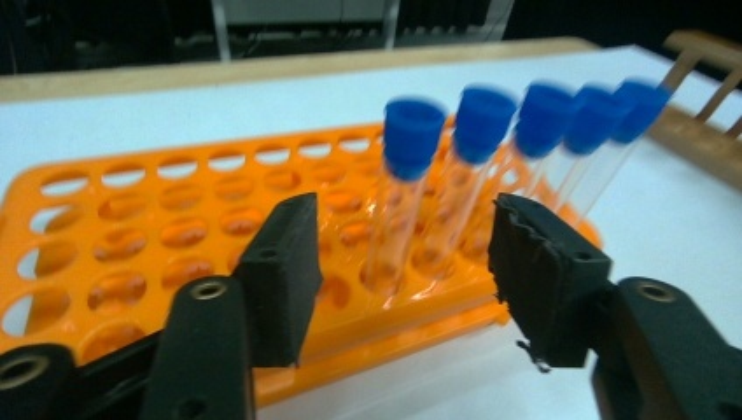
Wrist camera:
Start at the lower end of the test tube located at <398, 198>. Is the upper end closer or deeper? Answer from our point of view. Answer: Closer
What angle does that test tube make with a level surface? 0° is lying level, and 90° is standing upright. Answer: 85°
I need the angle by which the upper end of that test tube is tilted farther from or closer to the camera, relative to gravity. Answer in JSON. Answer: {"direction": "closer", "degrees": 4}
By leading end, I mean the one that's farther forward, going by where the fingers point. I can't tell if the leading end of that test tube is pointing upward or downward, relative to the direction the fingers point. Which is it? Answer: Down
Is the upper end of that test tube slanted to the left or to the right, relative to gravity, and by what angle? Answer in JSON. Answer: {"direction": "left", "degrees": 1}
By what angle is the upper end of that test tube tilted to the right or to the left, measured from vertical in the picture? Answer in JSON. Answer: {"direction": "right", "degrees": 10}
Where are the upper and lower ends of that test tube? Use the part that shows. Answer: <416, 99> and <380, 295>
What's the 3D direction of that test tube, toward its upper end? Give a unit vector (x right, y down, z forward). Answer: (0.08, -0.68, -0.73)
